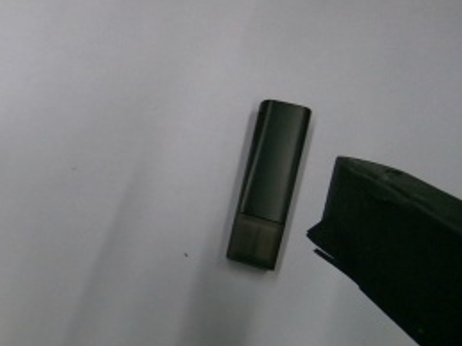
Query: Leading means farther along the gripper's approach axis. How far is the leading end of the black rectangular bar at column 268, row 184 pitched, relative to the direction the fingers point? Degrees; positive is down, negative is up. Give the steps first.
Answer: Ends: upper column 285, row 102; lower column 251, row 264
Axis, lower to upper (right, down, forward): x=0.21, y=-0.93, z=0.30
Fingers: x=-0.29, y=-0.31, z=0.90
Result: -58
